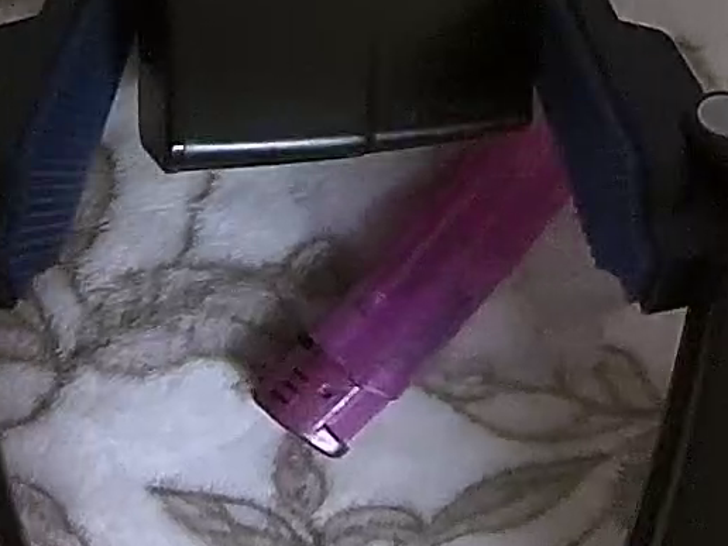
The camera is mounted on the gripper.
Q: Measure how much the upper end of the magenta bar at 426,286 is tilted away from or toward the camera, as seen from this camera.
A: Away by 3 degrees
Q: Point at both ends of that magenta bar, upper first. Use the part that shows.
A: 549,129 and 290,432
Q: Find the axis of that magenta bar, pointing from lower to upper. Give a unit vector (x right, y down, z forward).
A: [0.63, -0.78, 0.02]
